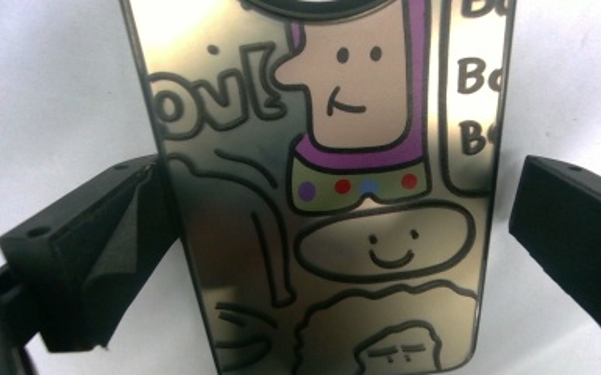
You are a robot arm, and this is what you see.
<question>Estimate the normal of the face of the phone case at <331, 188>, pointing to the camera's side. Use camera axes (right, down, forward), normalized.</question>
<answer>[-0.02, 0.35, -0.94]</answer>
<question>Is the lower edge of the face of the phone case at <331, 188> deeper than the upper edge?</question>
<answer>Yes.</answer>
